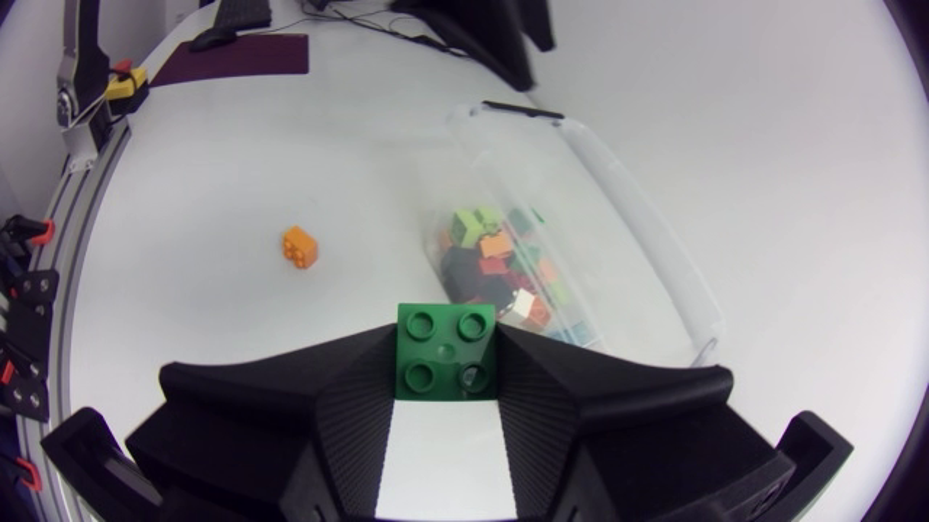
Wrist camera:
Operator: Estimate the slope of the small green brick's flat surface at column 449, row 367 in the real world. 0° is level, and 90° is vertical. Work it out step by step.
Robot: Normal (right, down, forward): x=0.08, y=-0.20, z=-0.98
Up: x=0.37, y=-0.54, z=-0.75
Result: 29°
